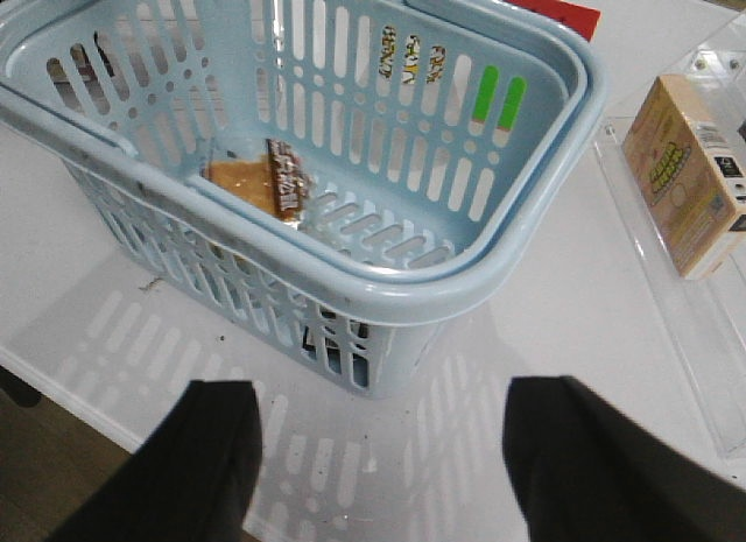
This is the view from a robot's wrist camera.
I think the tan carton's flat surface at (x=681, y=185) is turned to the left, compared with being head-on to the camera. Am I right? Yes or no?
Yes.
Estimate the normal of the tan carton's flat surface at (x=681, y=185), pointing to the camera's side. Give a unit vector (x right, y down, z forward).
[-1.00, 0.02, -0.10]
